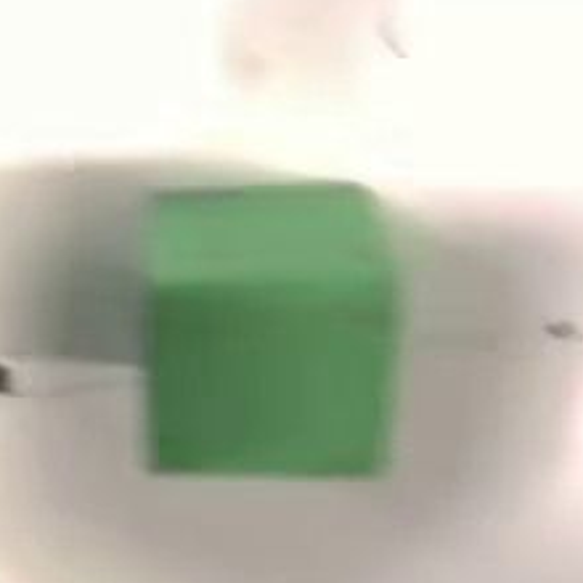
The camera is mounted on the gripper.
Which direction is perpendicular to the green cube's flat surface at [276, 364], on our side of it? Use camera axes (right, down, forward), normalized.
x=0.11, y=0.44, z=-0.89
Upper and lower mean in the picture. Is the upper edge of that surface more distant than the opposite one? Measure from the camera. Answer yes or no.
no
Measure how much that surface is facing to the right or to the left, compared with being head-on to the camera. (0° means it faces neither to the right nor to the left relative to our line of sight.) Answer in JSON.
{"direction": "right", "degrees": 6}
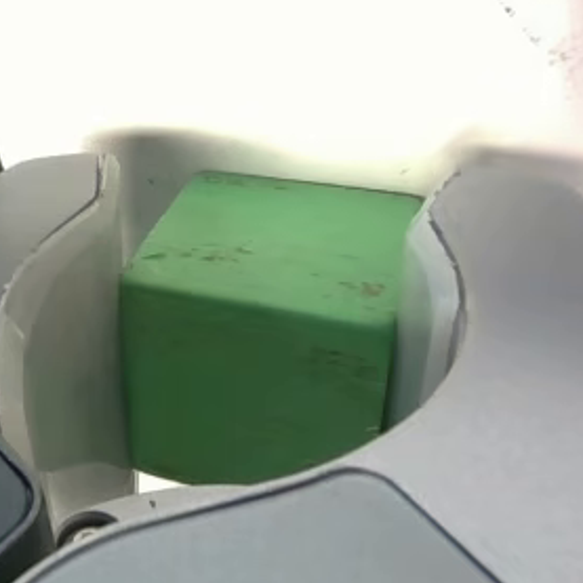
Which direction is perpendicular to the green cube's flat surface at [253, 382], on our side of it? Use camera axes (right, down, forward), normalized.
x=-0.16, y=0.42, z=-0.89
